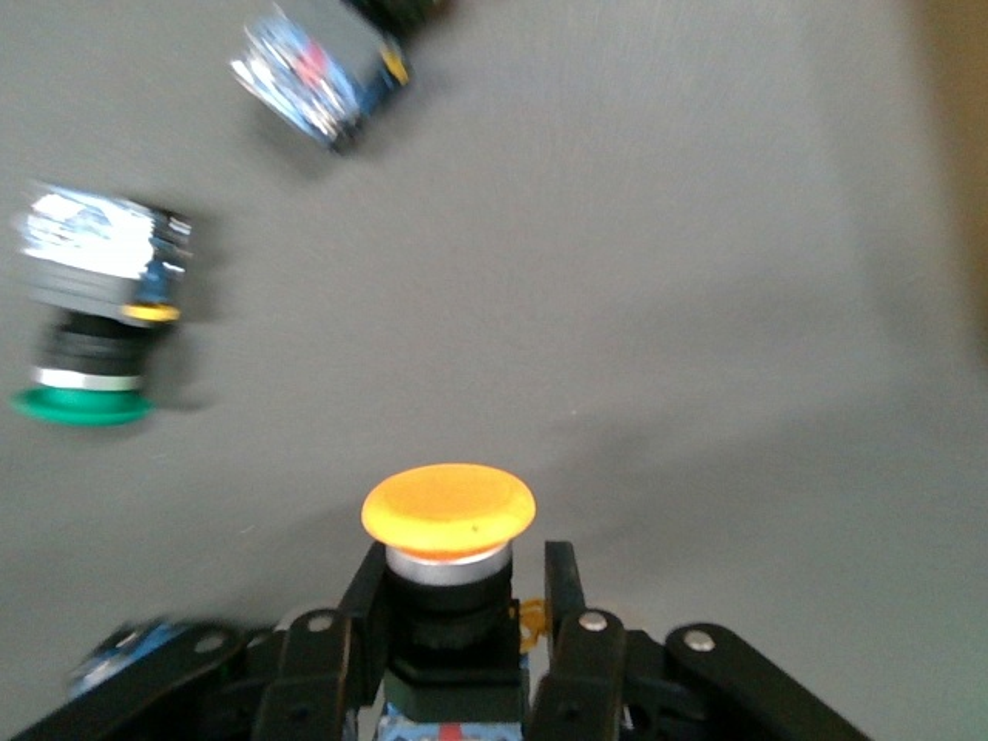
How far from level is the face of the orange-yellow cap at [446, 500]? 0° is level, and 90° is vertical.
86°
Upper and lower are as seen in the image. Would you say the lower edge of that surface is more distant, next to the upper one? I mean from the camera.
no
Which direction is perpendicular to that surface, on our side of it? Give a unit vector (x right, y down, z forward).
x=-0.02, y=-0.96, z=-0.27
